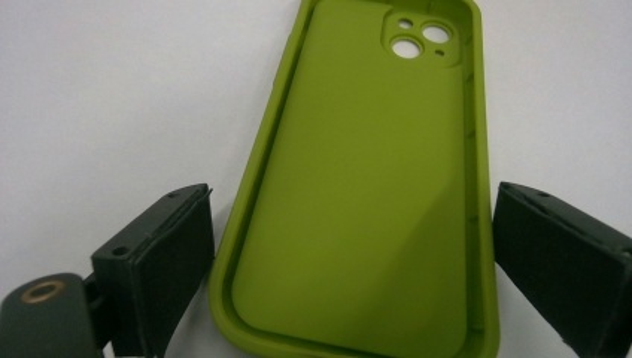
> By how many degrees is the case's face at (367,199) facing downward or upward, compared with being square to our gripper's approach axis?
43° up.
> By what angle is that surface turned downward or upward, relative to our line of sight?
22° up.
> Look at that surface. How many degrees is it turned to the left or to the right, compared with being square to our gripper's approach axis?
5° right.
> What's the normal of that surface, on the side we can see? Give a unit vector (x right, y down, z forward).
[0.06, -0.43, -0.90]
